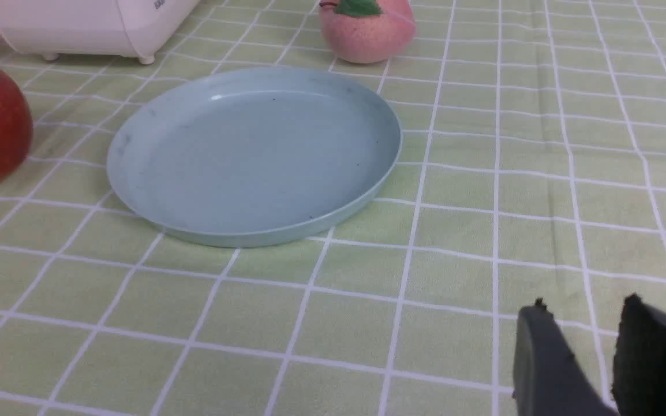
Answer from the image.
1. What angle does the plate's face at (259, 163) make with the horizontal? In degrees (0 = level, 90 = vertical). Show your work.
Normal (right, down, forward): [-0.07, -0.73, -0.68]
Up: [-0.07, -0.74, -0.67]
Result: 1°.
